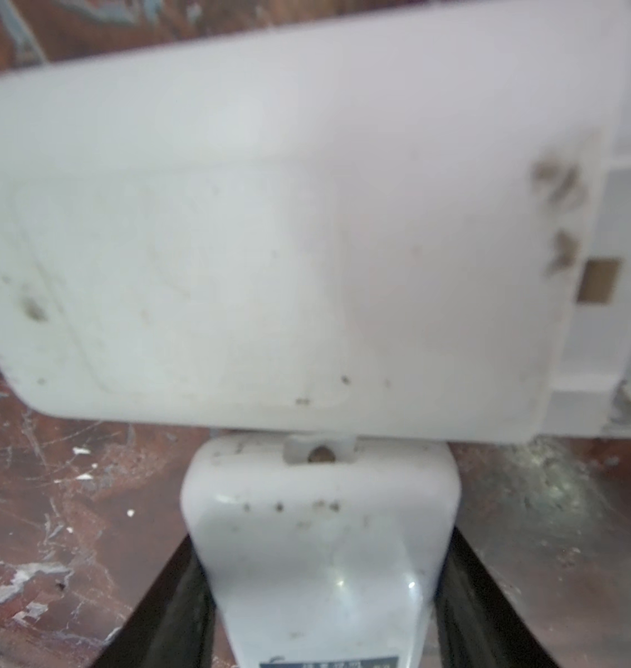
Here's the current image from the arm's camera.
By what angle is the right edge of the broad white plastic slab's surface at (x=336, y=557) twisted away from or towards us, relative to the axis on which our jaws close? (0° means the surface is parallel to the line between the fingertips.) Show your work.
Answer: Normal (right, down, forward): x=-0.05, y=0.49, z=-0.87
Line between the fingertips: x=1.00, y=0.00, z=-0.03
Result: Towards us by 1 deg
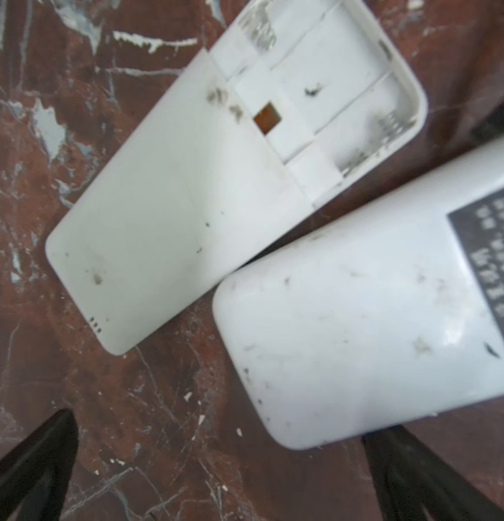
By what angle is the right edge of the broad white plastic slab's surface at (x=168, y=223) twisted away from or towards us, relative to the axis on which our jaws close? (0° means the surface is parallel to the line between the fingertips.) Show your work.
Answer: Normal (right, down, forward): x=-0.21, y=0.25, z=-0.95
Line between the fingertips: x=0.99, y=0.00, z=0.12
Result: Towards us by 19 deg
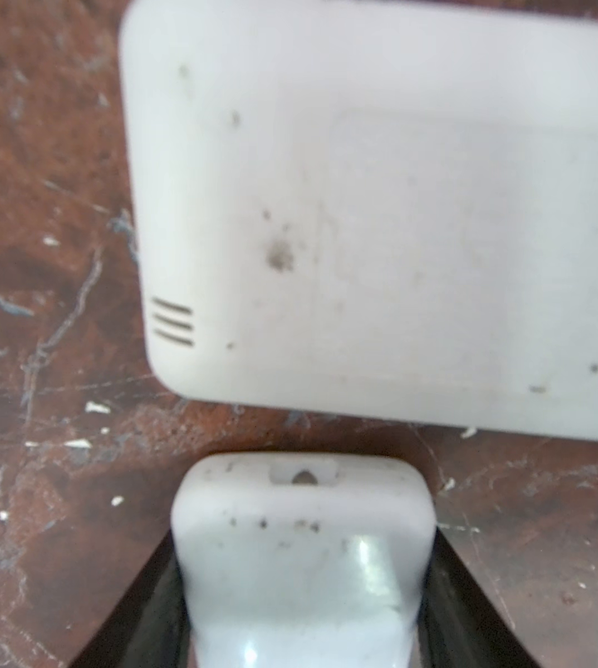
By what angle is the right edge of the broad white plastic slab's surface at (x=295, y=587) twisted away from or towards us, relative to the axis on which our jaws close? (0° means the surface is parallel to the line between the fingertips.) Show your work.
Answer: Normal (right, down, forward): x=-0.03, y=0.28, z=-0.96
Line between the fingertips: x=1.00, y=0.00, z=-0.02
Result: Towards us by 1 deg
